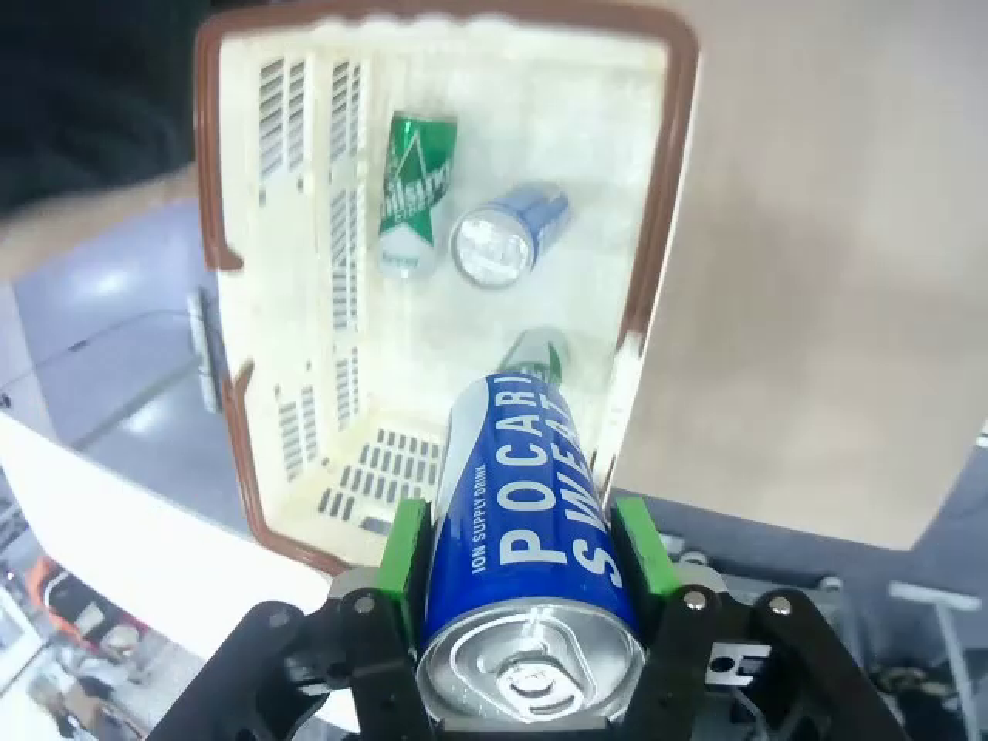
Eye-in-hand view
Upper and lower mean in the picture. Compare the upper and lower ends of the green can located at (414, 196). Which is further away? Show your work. Ends: lower (405, 277); upper (424, 115)
Axis, upper to lower (right, down, forward): [-0.16, 0.85, 0.51]
Result: The lower end.
